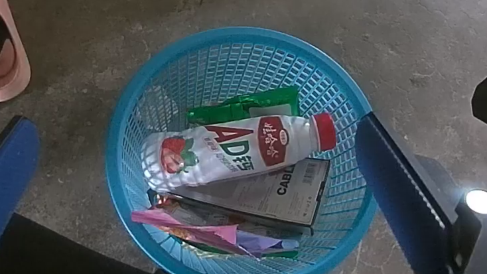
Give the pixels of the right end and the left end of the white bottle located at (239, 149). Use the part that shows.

(334, 127) and (142, 166)

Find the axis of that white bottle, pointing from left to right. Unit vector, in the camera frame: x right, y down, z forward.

[0.98, -0.20, 0.01]

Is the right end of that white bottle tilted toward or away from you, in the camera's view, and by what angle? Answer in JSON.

{"direction": "none", "degrees": 0}

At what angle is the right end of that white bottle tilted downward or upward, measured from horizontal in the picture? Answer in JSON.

{"direction": "up", "degrees": 11}

